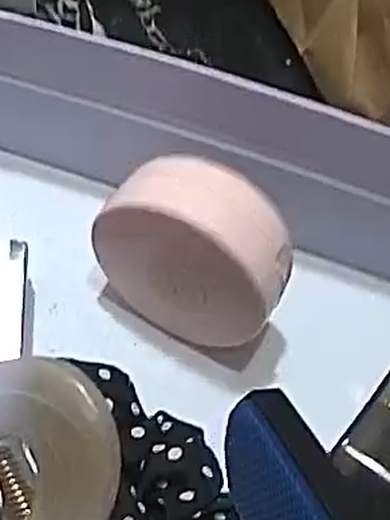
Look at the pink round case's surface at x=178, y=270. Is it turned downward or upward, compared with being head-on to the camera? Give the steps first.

Normal (right, down, forward): (-0.47, 0.68, -0.57)
Result: Downward.

